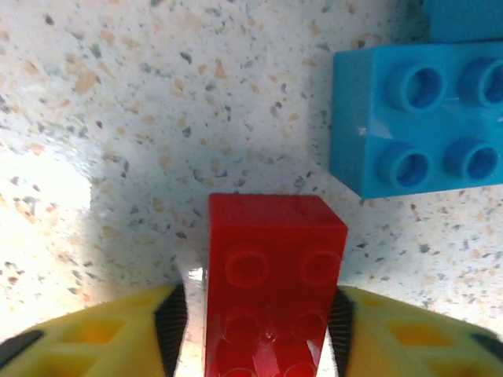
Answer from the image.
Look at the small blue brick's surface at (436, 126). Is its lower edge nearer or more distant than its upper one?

More distant.

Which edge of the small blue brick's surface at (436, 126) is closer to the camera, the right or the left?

Left.

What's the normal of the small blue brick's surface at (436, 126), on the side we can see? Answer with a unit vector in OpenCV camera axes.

x=0.09, y=0.35, z=-0.93

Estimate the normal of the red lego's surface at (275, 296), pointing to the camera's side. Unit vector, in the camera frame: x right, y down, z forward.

x=0.12, y=0.35, z=-0.93

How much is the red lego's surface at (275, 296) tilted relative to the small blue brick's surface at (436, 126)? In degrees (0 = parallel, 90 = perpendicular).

2 deg.

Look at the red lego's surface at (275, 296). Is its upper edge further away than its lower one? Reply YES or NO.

NO

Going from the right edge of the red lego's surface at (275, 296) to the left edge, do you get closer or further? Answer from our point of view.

Closer.

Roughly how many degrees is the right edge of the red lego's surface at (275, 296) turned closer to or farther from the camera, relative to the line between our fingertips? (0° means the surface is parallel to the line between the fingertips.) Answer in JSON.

{"direction": "farther", "degrees": 8}

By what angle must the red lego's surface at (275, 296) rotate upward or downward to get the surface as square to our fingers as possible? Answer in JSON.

{"turn": "down", "degrees": 6}

